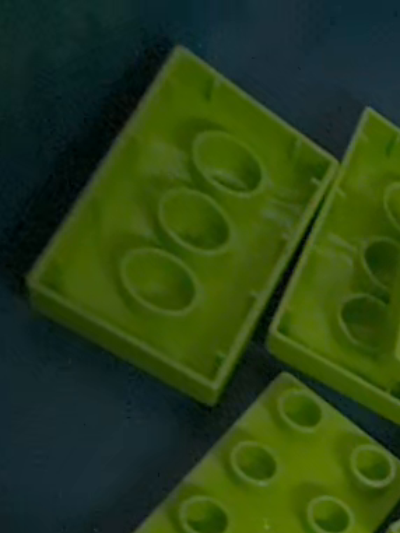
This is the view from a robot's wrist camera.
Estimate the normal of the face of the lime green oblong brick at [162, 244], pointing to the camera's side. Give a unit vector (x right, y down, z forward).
x=0.20, y=-0.39, z=-0.90

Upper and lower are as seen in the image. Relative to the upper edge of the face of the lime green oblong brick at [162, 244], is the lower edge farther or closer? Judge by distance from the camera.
closer

